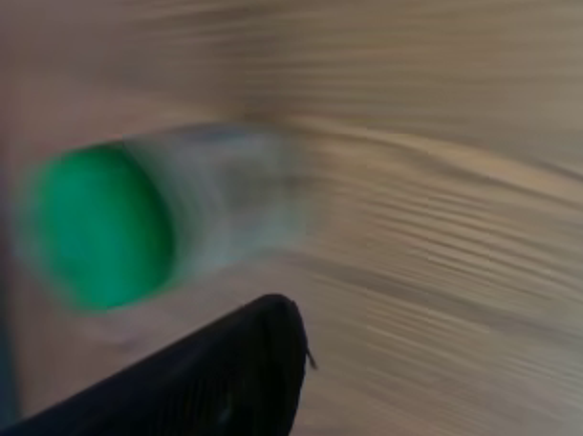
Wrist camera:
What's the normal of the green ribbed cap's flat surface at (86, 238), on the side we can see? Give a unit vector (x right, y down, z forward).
(-0.72, 0.27, -0.64)
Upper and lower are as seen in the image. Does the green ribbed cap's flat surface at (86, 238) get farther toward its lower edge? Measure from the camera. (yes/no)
Yes
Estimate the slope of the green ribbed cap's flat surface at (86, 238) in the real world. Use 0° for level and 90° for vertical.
2°
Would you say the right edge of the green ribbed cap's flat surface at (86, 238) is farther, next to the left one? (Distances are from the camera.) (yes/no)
No
